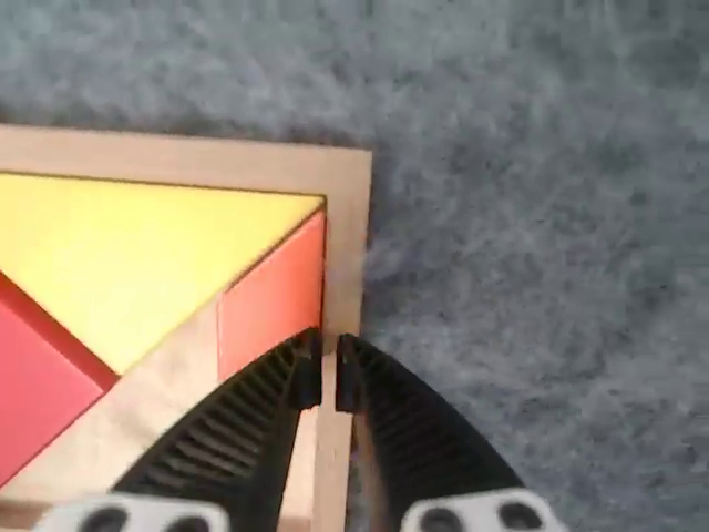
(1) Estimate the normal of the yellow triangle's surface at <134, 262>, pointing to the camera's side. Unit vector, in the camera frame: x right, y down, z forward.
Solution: [-0.05, 0.31, -0.95]
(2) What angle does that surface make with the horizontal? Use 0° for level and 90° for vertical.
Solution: 4 degrees
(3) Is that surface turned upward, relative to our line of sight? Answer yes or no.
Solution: no
